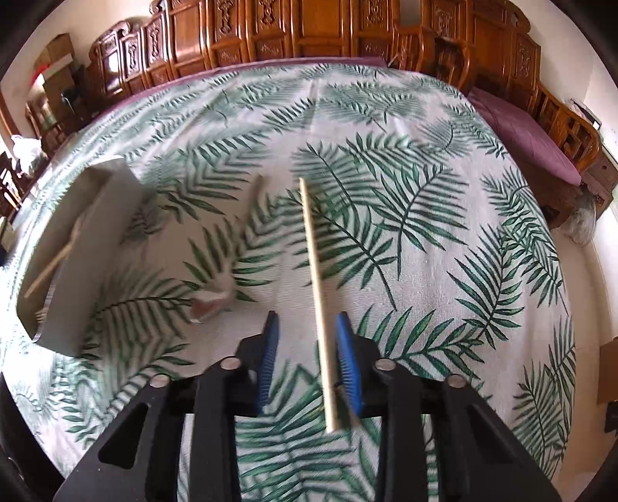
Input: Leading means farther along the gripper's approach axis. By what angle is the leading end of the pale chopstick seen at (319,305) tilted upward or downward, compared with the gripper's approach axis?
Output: 47 degrees upward
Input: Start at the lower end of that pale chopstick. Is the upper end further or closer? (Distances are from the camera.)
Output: Further
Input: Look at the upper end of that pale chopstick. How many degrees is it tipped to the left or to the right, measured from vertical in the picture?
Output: 7 degrees to the left
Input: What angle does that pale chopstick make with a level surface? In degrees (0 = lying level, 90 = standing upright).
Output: 0 degrees
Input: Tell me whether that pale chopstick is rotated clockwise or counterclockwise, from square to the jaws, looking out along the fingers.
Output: Counterclockwise
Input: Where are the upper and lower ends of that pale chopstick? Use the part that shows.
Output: (302,178) and (334,432)
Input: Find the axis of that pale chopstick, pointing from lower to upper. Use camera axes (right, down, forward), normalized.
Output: [-0.11, -0.86, 0.51]
